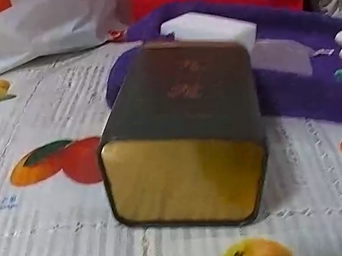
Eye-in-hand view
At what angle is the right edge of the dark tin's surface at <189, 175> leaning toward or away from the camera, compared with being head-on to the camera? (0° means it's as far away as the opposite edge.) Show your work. Normal (right, down, forward): x=-0.07, y=0.58, z=-0.81
Result: 2 deg toward the camera.
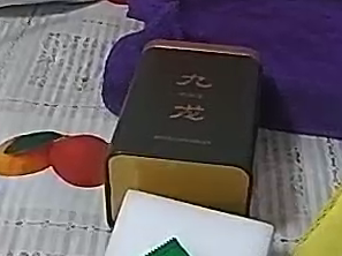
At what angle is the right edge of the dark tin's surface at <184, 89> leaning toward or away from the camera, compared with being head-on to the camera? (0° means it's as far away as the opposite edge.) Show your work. Normal (right, down, forward): x=0.01, y=-0.79, z=-0.62
Result: 3 deg away from the camera.
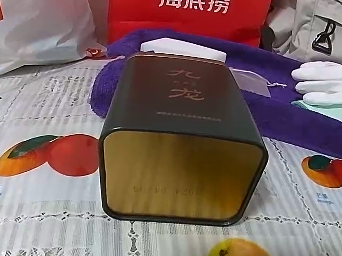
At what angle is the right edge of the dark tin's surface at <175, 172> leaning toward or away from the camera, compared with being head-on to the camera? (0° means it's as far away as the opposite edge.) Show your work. Normal (right, down, forward): x=0.01, y=0.53, z=-0.85
Result: 2 deg away from the camera.
